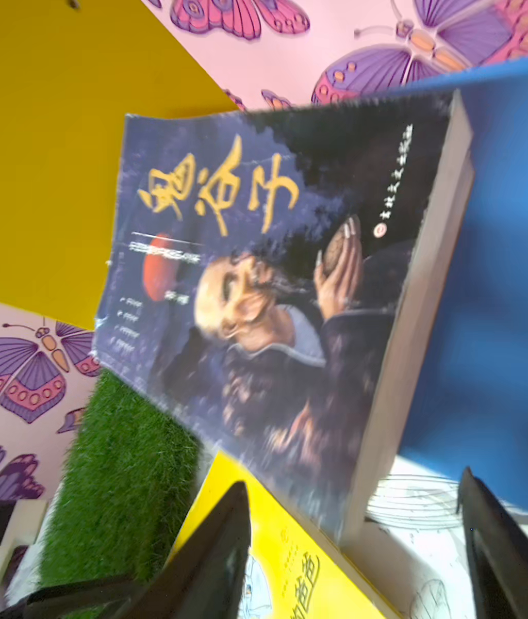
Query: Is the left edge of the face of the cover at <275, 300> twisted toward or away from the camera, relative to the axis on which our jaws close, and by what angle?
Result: Away by 32 degrees
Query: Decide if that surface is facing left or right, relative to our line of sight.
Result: Left
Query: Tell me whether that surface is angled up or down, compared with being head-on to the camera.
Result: Up
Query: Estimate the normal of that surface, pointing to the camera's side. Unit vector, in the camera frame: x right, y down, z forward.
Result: [-0.72, -0.21, -0.67]
